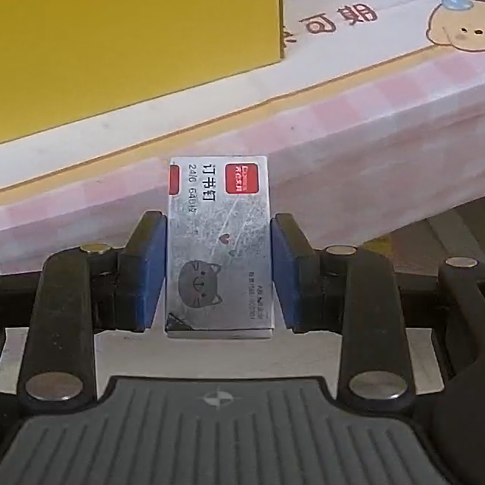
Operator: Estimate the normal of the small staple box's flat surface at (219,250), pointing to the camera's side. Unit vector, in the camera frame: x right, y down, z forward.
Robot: x=0.04, y=-0.44, z=-0.90
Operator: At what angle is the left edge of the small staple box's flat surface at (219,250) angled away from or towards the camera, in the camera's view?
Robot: 0°
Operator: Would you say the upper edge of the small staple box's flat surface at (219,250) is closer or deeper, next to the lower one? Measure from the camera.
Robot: deeper
